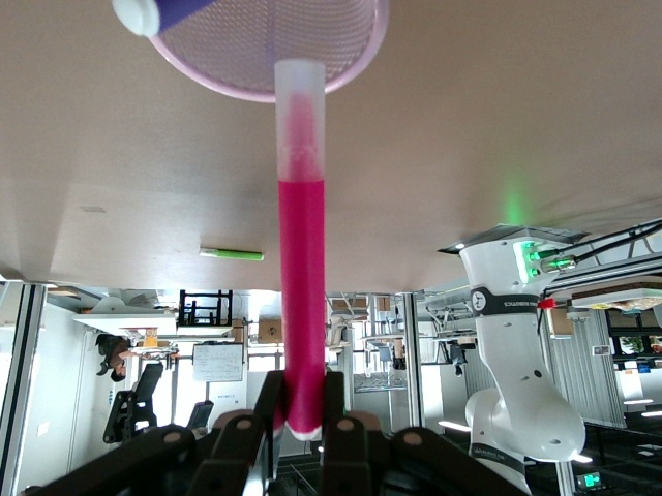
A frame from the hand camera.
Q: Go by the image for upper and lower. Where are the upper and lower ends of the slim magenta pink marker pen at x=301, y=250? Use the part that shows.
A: x=298, y=59 and x=305, y=440
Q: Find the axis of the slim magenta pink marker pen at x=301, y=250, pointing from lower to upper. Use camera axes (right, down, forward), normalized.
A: [0.00, -0.97, -0.26]
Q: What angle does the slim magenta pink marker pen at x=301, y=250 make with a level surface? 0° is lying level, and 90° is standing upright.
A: 60 degrees
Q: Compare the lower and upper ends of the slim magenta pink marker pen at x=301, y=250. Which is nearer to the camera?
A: upper
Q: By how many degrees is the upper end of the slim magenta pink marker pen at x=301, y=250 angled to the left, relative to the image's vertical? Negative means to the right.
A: 1
